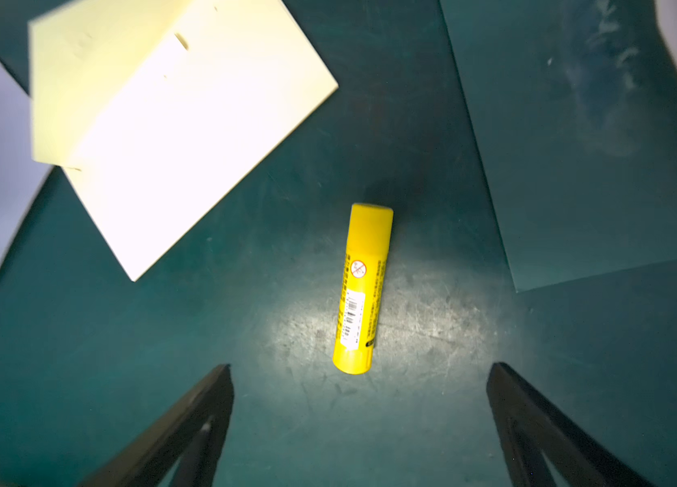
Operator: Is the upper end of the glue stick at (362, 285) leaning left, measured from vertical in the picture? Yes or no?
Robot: No.
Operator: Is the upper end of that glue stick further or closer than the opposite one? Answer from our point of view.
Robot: Closer.
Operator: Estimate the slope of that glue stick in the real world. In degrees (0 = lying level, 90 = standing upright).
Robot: 1°.
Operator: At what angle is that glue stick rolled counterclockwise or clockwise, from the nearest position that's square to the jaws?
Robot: Clockwise by 8°.
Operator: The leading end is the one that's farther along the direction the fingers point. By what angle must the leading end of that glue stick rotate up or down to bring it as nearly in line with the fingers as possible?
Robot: Turn it down by 70°.
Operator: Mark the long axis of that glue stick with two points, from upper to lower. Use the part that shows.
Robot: (374, 205) and (350, 373)
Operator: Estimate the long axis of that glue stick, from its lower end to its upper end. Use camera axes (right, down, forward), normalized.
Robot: (0.14, -0.98, -0.17)
